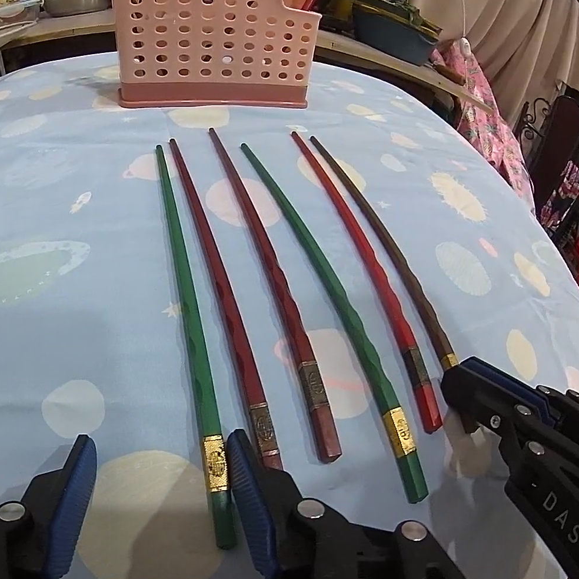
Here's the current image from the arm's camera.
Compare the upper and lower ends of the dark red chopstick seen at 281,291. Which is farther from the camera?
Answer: The upper end.
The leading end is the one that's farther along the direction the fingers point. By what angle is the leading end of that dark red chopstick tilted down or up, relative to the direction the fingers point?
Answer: 44 deg up.
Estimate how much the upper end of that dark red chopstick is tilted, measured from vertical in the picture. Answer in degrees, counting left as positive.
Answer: 20
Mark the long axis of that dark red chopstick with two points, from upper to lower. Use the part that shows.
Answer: 209,129 and 332,461
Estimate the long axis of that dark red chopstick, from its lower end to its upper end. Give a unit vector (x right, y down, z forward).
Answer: (-0.30, -0.77, 0.56)
